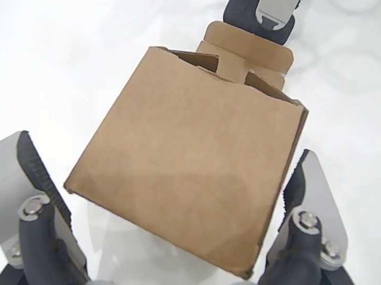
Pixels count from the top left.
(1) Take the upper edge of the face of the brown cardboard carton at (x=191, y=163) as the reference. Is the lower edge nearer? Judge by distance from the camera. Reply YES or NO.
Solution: YES
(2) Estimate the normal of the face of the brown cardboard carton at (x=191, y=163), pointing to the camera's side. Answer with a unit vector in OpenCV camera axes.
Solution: (0.07, -0.37, -0.92)
